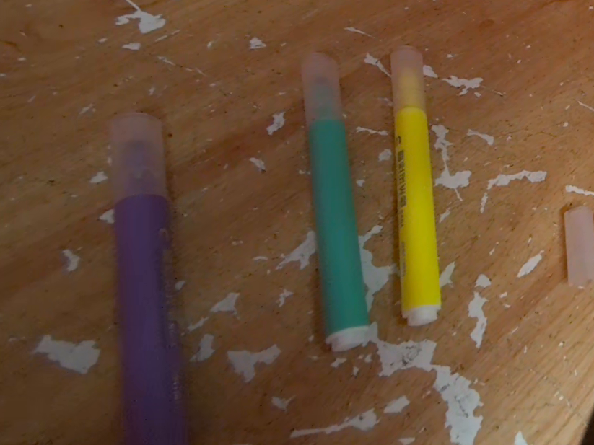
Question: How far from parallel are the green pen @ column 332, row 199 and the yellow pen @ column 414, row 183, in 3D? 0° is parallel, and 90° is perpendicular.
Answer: 6 degrees

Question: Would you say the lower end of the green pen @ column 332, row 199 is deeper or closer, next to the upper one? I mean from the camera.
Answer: closer

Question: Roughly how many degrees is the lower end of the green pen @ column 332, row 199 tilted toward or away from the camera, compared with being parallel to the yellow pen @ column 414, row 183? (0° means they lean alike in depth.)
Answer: 1 degree toward the camera

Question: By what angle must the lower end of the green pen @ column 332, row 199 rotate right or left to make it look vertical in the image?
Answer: turn it 6 degrees left

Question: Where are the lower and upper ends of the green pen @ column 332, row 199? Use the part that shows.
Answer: column 347, row 349 and column 317, row 52

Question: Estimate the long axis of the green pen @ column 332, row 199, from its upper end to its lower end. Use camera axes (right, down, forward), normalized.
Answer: [0.11, 0.93, -0.35]

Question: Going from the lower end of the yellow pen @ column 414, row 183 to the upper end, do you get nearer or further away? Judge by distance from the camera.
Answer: further away

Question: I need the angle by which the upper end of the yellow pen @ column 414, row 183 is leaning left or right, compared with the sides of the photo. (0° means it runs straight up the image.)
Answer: 3 degrees left

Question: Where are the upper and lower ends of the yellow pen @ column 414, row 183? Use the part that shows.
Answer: column 406, row 47 and column 421, row 325

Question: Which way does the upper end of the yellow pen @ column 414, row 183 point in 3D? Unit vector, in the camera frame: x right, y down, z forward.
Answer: [-0.01, -0.94, 0.33]

